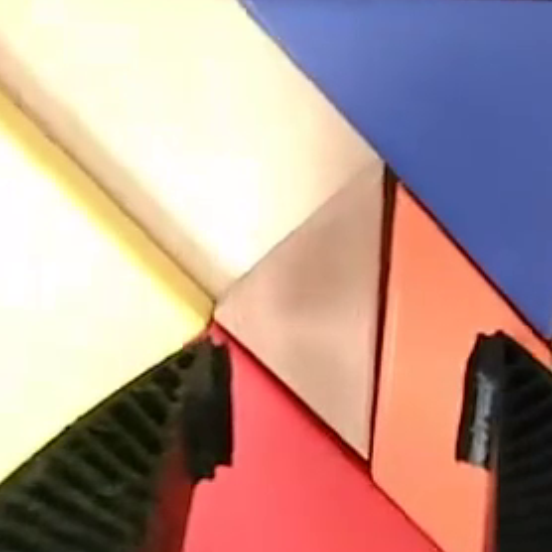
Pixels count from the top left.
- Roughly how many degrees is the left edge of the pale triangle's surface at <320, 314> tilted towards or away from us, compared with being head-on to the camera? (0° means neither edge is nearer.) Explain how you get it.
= Normal (right, down, forward): [-0.14, 0.38, -0.91]
Result: Away from us by 6°
